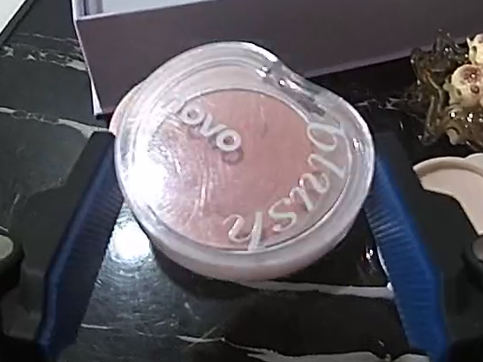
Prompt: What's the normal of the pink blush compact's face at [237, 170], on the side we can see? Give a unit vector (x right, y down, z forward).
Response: (0.02, -0.39, -0.92)

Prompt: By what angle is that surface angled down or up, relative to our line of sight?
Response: up by 24°

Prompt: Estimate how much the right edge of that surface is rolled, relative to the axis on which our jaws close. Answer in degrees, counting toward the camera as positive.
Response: -1

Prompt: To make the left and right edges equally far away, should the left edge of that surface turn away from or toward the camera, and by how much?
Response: turn it away from the camera by 1°

